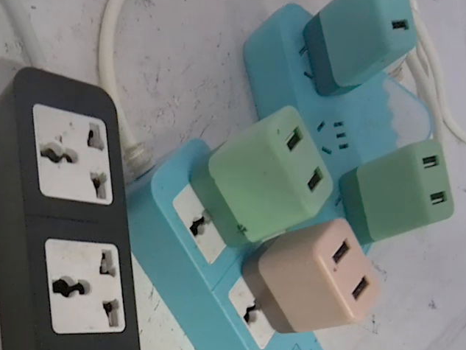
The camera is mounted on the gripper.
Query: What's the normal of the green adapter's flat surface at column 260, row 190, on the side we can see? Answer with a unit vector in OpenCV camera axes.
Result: (-0.44, 0.43, -0.79)
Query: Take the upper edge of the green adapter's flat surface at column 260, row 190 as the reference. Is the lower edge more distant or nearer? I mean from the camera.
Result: More distant
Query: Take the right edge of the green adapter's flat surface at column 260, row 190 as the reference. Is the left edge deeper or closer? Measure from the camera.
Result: Deeper
